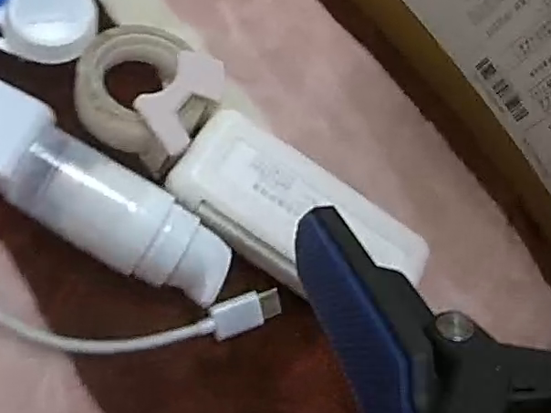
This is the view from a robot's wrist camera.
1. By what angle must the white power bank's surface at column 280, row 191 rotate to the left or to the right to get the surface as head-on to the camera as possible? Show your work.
Normal (right, down, forward): (0.39, -0.38, -0.84)
Result: turn it 26° to the left
